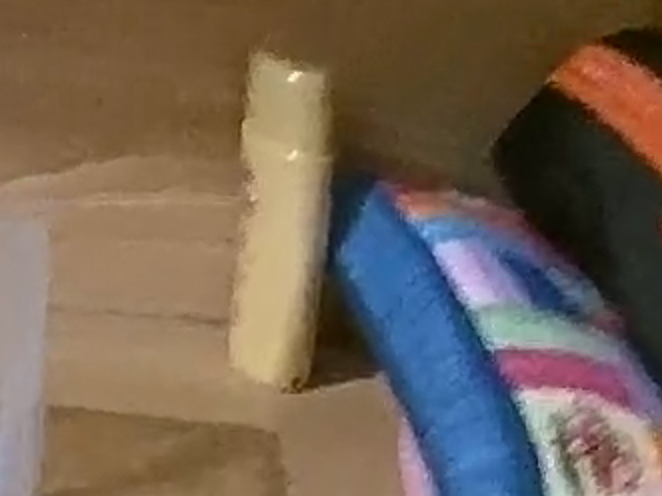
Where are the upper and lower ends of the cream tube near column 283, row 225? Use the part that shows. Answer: column 294, row 58 and column 263, row 391
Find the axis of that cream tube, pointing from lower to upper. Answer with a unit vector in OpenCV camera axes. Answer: [0.17, -0.91, -0.37]
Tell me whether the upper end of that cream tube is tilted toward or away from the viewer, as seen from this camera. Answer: toward
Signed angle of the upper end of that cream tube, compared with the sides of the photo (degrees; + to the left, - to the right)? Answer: -5
